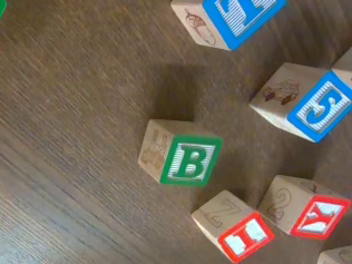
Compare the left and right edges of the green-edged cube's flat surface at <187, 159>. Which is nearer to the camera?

Left.

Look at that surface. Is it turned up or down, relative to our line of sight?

Down.

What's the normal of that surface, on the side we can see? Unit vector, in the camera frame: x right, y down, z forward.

[0.46, 0.34, -0.82]

